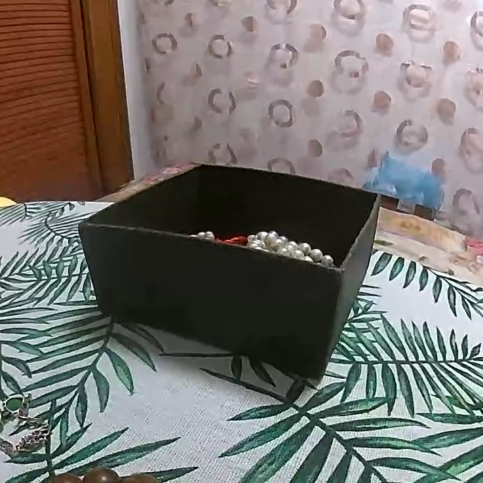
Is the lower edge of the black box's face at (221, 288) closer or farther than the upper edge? farther
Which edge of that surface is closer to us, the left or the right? right
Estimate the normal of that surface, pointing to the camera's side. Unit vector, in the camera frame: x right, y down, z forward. (-0.41, 0.38, -0.83)
